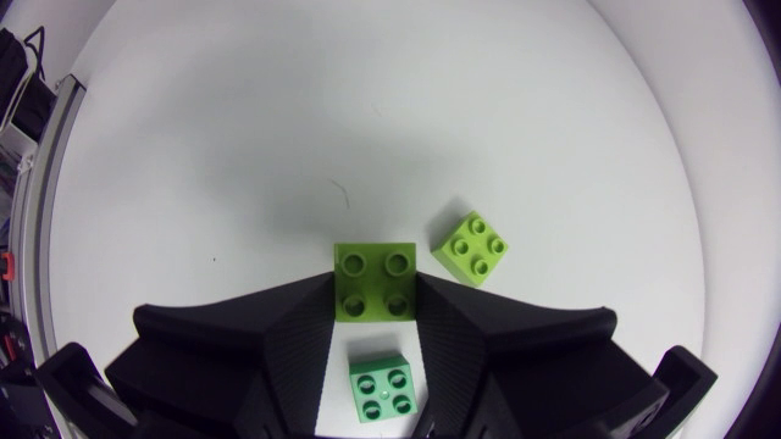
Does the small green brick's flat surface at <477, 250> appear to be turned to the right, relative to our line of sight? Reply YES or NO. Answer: YES
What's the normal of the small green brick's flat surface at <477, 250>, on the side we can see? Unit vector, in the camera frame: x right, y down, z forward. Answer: x=0.12, y=-0.22, z=-0.97
